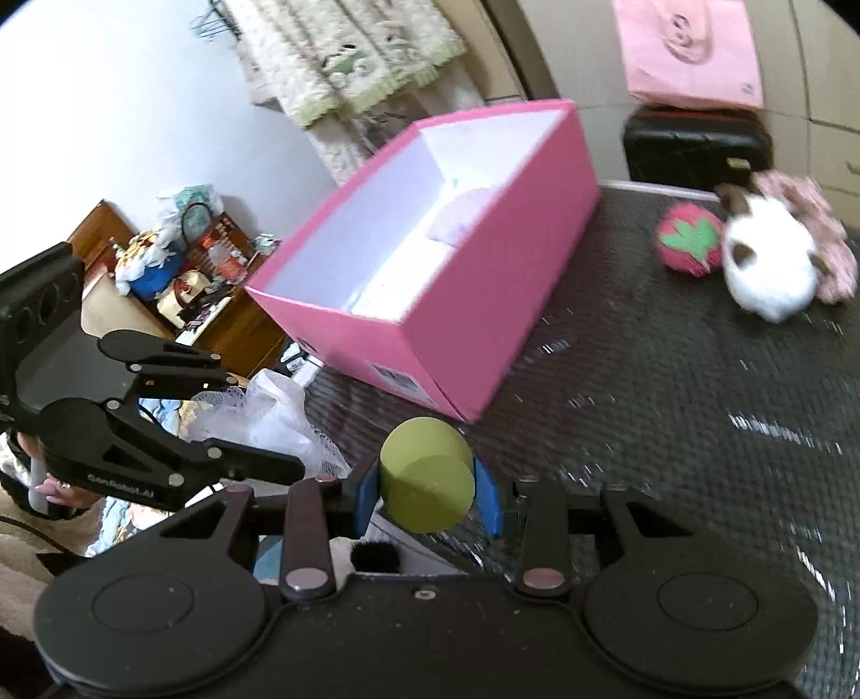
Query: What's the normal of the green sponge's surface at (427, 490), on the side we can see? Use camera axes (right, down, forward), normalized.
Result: x=-0.04, y=0.08, z=-1.00
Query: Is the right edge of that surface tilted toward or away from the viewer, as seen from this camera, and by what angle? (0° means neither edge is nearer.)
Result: Toward by 3°
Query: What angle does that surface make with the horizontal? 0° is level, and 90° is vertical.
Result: 51°
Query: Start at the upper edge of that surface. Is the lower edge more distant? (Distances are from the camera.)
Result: Yep
